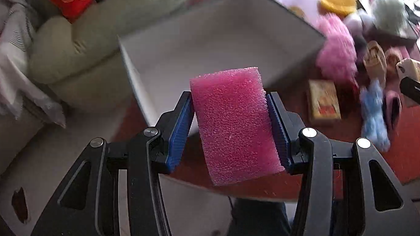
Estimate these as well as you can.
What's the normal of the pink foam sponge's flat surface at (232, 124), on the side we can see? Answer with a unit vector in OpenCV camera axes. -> x=-0.08, y=-0.05, z=-1.00
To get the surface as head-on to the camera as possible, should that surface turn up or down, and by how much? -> turn it 1° down
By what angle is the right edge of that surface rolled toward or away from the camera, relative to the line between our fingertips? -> 1° away from the camera
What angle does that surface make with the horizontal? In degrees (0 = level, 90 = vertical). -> 19°
